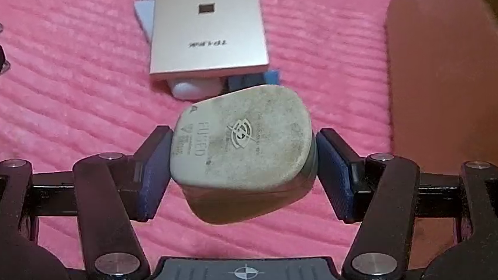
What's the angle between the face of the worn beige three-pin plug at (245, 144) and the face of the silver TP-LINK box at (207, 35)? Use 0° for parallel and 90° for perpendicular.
12 degrees
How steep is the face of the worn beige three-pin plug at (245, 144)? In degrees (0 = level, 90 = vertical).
27 degrees
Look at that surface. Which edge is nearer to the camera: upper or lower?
lower
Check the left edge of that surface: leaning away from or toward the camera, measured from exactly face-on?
away
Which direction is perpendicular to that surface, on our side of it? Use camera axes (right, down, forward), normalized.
(-0.22, -0.49, -0.84)
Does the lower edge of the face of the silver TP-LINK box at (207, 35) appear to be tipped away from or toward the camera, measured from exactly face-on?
toward
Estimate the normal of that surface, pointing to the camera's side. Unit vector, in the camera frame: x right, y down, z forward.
(-0.02, -0.48, -0.88)
